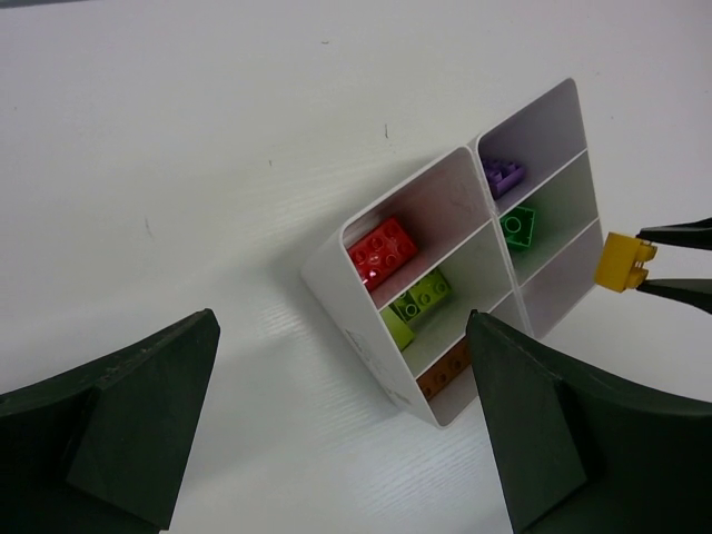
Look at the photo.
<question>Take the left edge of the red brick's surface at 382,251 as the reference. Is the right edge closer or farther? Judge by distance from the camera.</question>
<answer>farther</answer>
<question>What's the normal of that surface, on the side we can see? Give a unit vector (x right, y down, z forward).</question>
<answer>x=0.30, y=-0.22, z=-0.93</answer>
